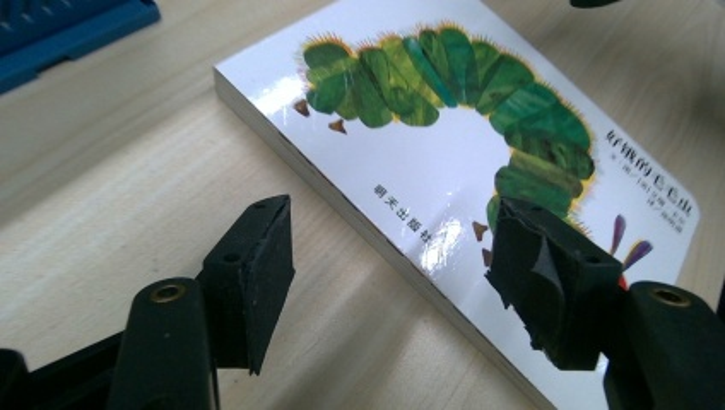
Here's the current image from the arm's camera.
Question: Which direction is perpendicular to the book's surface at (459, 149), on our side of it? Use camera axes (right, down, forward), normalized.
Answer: (0.28, -0.37, -0.89)

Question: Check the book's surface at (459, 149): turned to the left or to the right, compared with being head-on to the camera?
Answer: right

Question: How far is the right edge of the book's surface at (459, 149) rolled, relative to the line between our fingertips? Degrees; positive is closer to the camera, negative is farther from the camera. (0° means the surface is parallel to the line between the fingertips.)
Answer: -16

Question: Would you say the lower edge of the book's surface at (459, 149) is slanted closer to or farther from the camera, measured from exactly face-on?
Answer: closer

